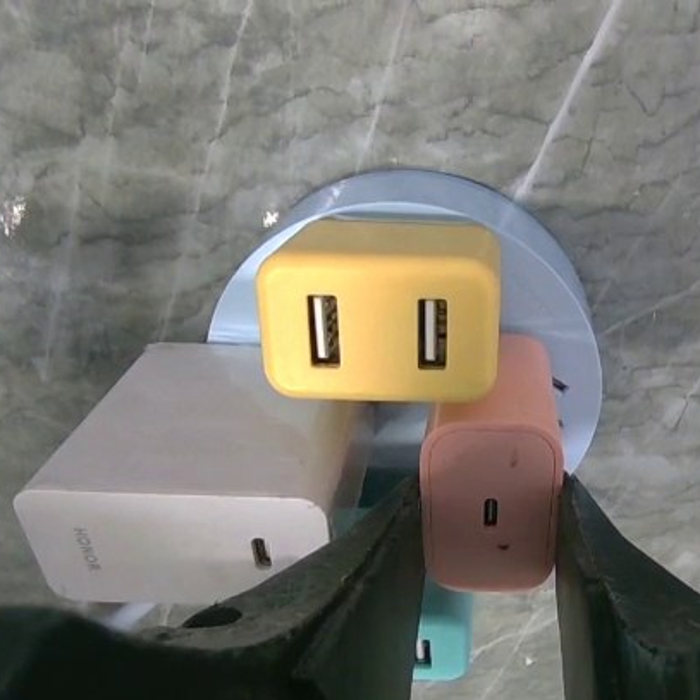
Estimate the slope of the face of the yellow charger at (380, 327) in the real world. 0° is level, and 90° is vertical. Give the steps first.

Normal (right, down, forward): (-0.18, 0.34, -0.92)
Up: (-0.18, 0.45, -0.87)
Result: 7°

